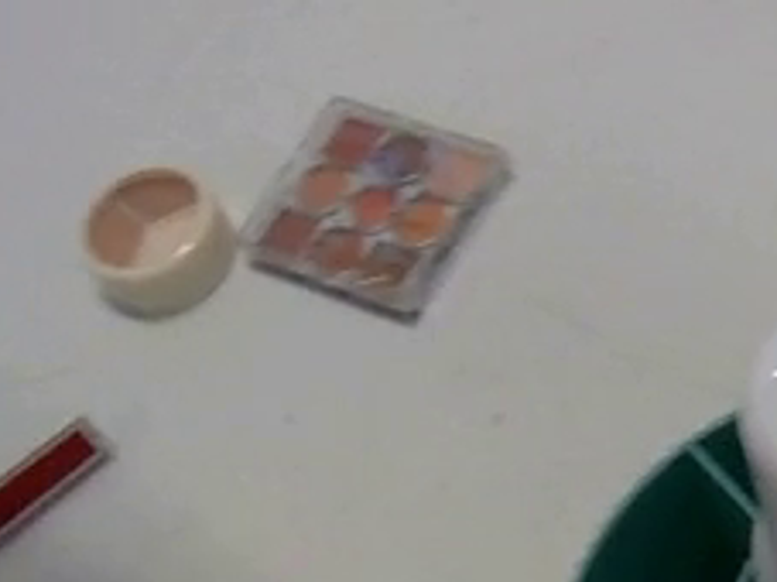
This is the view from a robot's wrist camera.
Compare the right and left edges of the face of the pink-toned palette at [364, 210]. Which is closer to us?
right
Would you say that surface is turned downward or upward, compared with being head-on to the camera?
up
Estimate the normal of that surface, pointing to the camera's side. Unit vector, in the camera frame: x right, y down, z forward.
x=-0.35, y=-0.63, z=-0.69
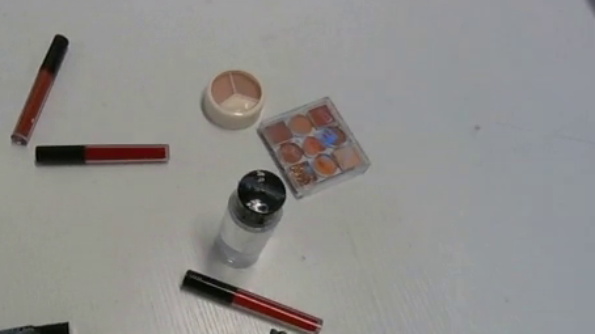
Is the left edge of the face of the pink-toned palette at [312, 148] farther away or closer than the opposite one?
closer
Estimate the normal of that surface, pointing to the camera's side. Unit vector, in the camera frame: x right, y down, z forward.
x=0.29, y=-0.49, z=-0.82
